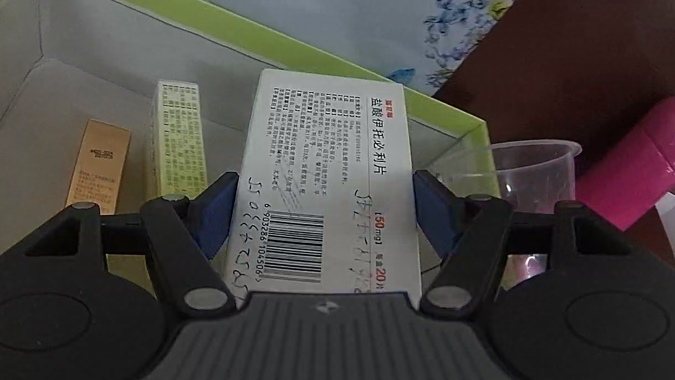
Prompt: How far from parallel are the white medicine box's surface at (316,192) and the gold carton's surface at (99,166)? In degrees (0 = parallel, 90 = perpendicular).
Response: 16°

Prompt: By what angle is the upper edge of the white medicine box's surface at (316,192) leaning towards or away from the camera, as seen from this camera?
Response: away from the camera by 27°

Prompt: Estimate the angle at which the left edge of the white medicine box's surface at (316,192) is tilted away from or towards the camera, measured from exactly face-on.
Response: towards the camera by 8°

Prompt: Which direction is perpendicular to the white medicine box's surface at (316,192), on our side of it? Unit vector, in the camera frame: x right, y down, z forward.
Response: (0.16, -0.46, -0.88)

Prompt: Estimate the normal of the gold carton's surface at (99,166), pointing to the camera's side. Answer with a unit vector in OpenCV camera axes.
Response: (0.43, -0.41, -0.80)

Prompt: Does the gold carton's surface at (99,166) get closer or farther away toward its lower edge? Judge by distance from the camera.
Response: closer

